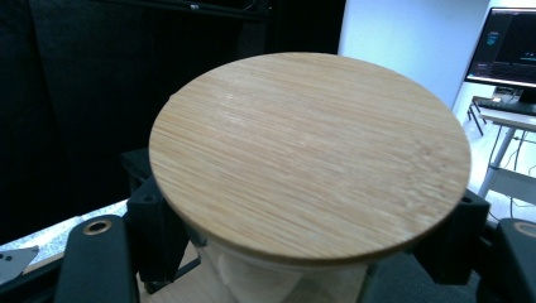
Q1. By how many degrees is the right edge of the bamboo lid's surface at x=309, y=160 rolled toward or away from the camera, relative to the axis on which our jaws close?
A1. 2 degrees toward the camera.

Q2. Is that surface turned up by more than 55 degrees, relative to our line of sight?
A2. No.

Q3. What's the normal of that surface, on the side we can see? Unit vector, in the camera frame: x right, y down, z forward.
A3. (-0.03, -0.70, -0.71)

